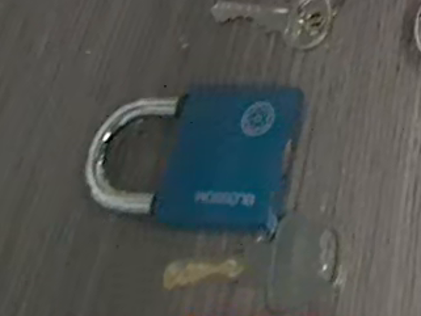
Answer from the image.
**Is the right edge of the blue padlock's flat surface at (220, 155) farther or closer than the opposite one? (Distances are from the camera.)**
closer

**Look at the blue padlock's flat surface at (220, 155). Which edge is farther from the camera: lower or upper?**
upper

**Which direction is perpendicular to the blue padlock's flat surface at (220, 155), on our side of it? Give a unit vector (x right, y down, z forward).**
(-0.30, -0.26, -0.92)

